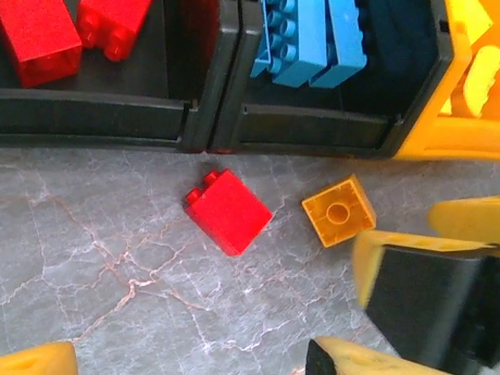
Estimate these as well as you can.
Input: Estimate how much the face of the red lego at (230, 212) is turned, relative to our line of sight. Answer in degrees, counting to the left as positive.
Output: -22
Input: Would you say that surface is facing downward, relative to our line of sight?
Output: no
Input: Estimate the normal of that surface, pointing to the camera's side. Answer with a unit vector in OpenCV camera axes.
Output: x=0.41, y=-0.19, z=-0.89
